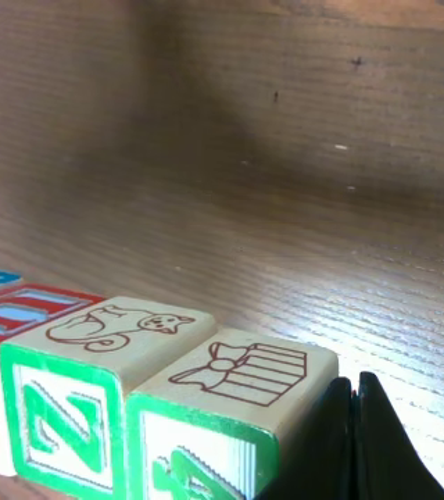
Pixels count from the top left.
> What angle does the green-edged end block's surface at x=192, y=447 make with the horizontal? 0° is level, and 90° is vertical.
9°
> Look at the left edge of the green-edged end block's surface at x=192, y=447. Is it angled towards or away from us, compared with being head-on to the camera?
Away
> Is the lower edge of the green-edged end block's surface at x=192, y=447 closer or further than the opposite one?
Further
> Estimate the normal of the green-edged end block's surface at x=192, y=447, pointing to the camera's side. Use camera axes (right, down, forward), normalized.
[-0.48, 0.15, -0.86]
